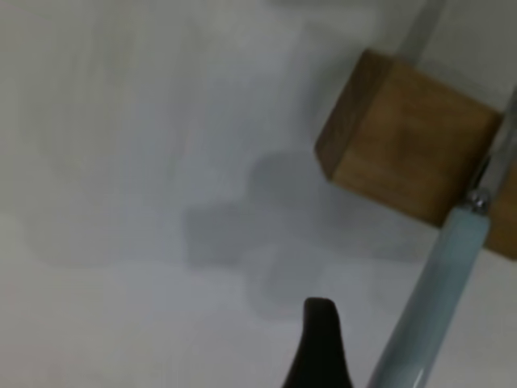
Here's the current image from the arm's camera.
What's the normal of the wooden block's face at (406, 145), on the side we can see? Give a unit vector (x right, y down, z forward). x=0.04, y=0.29, z=-0.96
